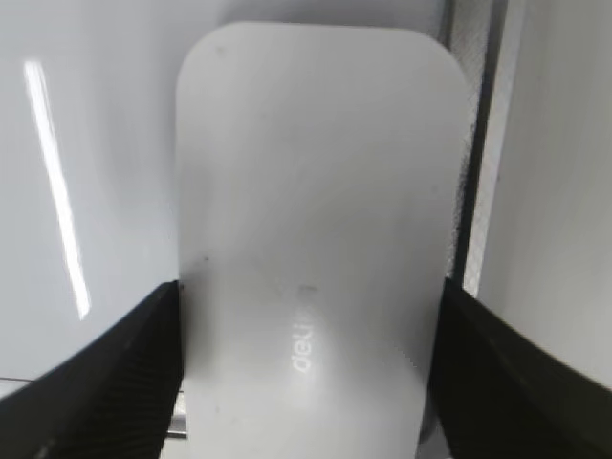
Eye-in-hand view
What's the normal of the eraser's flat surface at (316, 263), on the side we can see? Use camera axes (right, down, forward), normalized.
(-0.04, 0.28, -0.96)

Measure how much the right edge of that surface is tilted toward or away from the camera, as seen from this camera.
toward the camera by 1 degree

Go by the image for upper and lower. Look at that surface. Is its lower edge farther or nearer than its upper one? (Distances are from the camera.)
farther

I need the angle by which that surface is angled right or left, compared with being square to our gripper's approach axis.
left by 3 degrees

